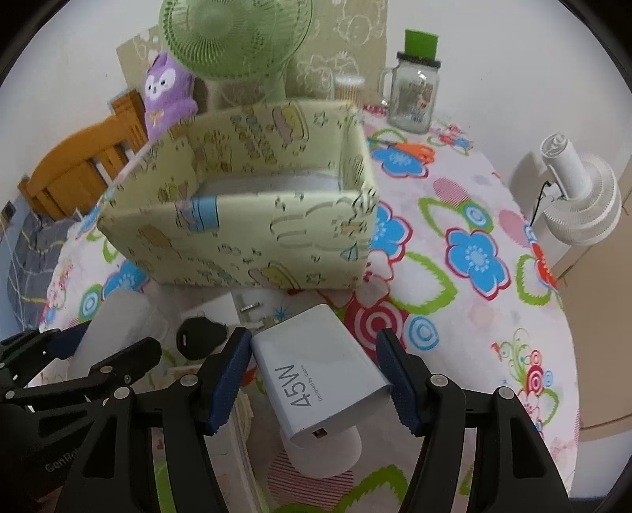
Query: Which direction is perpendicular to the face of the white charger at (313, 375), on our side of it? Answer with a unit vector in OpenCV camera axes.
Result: x=-0.17, y=-0.80, z=-0.57
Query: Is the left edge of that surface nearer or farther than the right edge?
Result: farther
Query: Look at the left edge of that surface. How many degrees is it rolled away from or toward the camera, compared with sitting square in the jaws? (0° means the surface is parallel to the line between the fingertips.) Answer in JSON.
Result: {"direction": "away", "degrees": 10}
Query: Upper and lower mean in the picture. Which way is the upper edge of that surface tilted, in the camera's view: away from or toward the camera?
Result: away
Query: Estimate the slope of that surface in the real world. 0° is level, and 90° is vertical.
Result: 21 degrees
